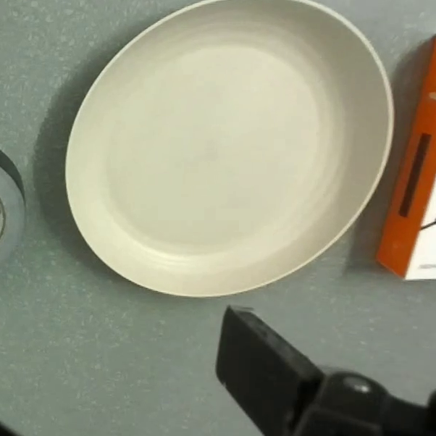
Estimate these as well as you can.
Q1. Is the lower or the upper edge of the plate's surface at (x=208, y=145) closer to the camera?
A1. upper

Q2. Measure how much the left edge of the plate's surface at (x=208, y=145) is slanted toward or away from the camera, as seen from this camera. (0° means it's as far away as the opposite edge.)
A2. toward by 18 degrees

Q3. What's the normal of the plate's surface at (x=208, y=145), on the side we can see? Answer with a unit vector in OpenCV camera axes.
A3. [0.31, 0.37, -0.87]

